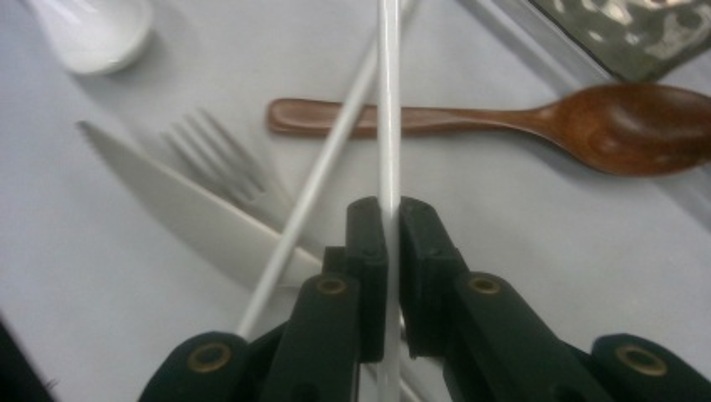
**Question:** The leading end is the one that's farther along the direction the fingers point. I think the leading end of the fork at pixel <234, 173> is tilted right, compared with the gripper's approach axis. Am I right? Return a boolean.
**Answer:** False

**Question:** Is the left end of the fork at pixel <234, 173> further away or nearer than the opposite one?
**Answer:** Further away.

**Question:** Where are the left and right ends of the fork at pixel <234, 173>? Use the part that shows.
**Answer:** <173, 121> and <289, 219>

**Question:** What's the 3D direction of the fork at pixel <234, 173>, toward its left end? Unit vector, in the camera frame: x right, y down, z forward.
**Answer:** (-0.77, -0.61, 0.18)

